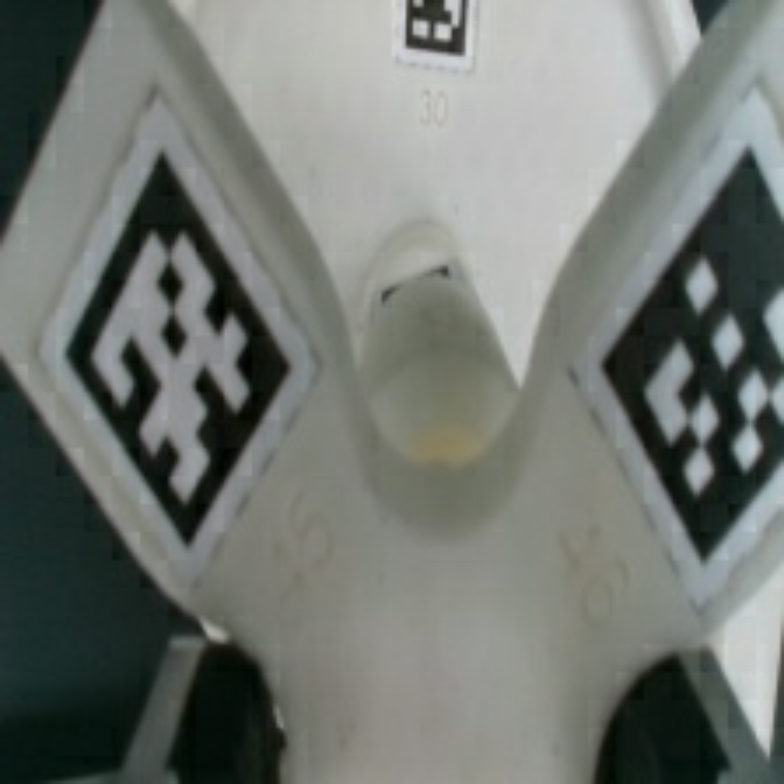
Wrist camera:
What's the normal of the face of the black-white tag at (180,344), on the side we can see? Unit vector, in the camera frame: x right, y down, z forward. [0.00, 0.36, -0.93]
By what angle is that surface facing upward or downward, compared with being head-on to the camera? Down by 20°
